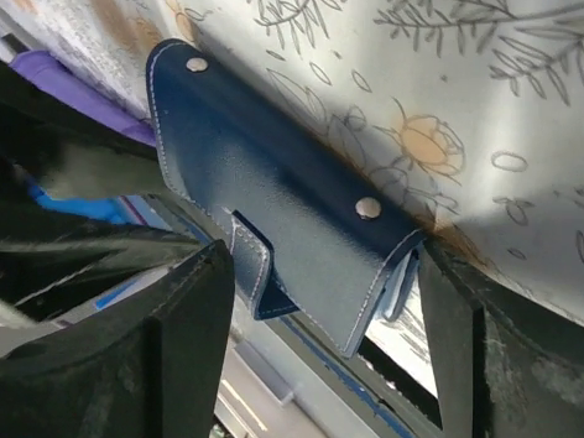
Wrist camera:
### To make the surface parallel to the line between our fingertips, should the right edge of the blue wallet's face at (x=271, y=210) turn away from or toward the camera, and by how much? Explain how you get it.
Normal (right, down, forward): [-0.72, 0.46, -0.52]
Line between the fingertips: [1.00, 0.00, -0.08]
Result: turn it 43 deg away from the camera

